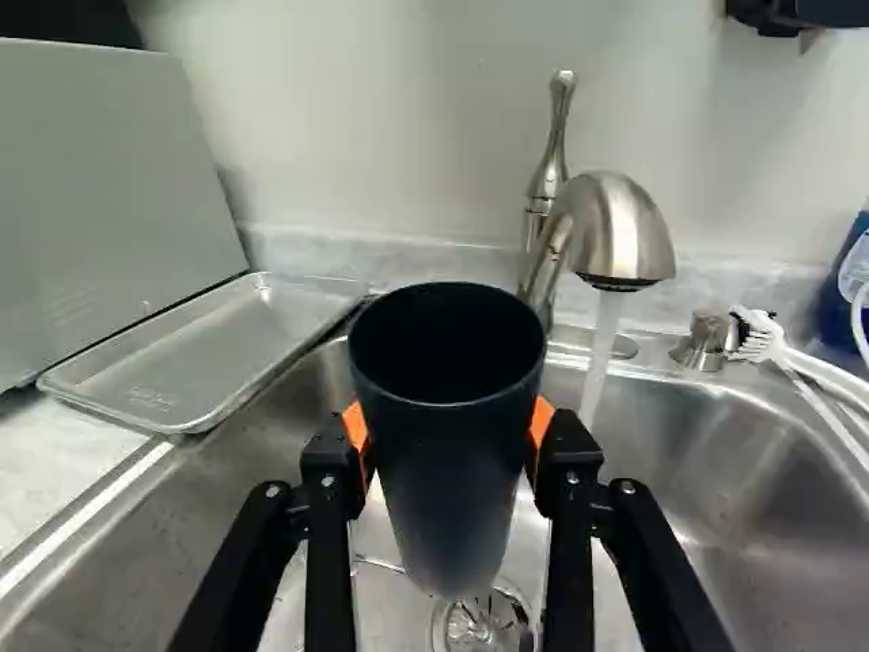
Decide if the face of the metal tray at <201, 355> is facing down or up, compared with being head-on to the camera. Up.
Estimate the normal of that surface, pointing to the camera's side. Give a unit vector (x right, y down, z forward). (-0.04, -0.87, -0.49)
